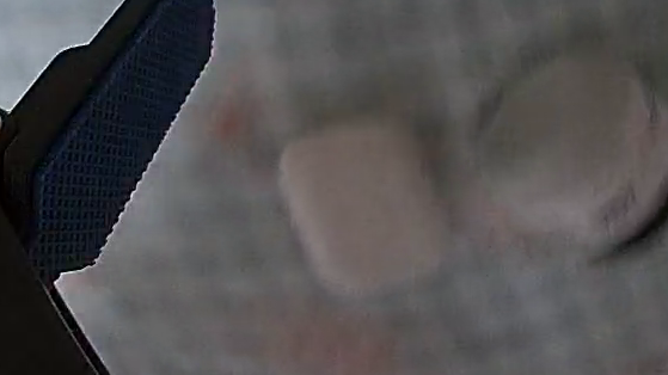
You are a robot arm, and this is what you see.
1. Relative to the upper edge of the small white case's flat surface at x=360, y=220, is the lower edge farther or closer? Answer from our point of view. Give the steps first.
Normal (right, down, forward): (-0.01, 0.18, -0.98)
Result: farther
